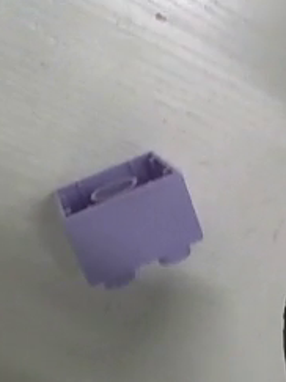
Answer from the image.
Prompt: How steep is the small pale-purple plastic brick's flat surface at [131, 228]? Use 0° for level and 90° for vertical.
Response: 2°

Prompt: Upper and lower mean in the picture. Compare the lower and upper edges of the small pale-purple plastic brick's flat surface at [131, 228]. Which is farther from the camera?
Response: the lower edge

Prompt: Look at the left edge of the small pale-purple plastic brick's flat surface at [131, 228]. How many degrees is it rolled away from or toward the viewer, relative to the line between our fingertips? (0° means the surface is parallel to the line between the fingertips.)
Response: 12° toward the viewer

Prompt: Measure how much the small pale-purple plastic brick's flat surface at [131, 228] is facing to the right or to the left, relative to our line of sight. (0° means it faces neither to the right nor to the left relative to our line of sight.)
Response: 9° to the right

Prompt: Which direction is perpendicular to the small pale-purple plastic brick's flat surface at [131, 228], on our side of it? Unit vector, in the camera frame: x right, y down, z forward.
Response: (0.17, 0.20, -0.96)

